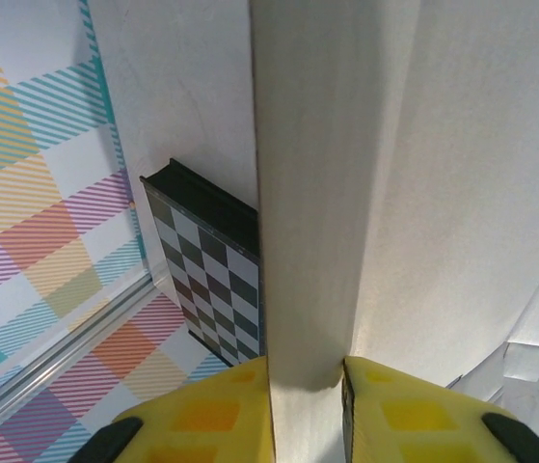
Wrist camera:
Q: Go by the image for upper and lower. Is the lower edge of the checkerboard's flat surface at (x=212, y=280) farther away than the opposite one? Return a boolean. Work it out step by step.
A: Normal (right, down, forward): x=-0.64, y=0.57, z=-0.52
Result: true
